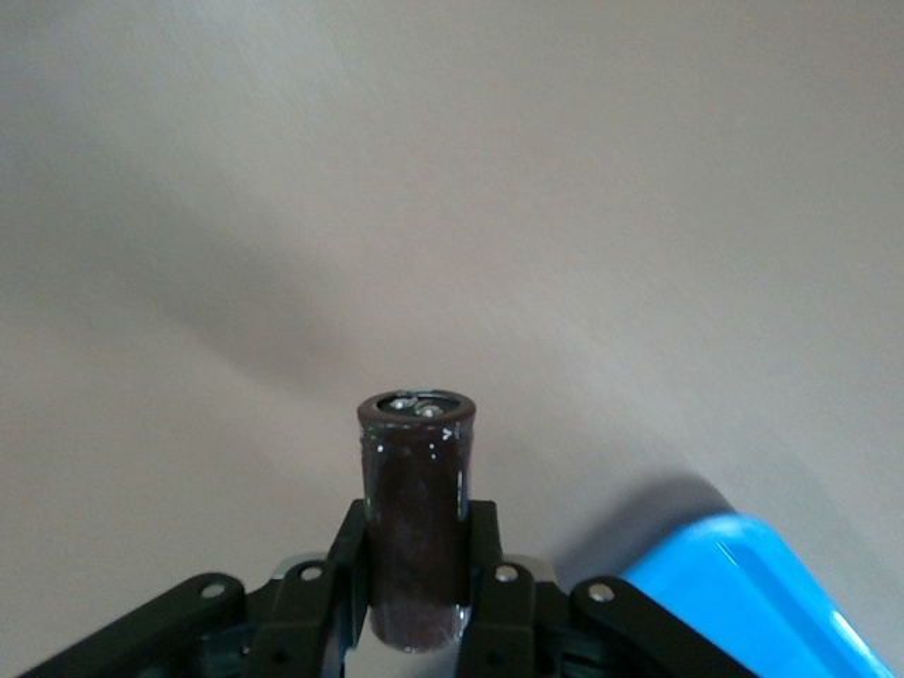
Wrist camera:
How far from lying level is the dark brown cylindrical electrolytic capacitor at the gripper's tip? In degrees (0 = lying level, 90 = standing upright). 3°
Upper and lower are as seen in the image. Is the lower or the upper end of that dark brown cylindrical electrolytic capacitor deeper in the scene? the lower end
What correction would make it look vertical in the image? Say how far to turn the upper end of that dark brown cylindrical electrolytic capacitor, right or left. 0°
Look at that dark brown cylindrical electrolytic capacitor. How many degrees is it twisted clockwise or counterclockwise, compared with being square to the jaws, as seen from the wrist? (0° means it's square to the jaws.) 1° clockwise
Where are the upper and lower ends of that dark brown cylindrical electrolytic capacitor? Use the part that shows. (x=418, y=390) and (x=420, y=651)
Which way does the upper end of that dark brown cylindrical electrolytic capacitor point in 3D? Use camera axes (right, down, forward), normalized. (0.00, -0.99, -0.16)
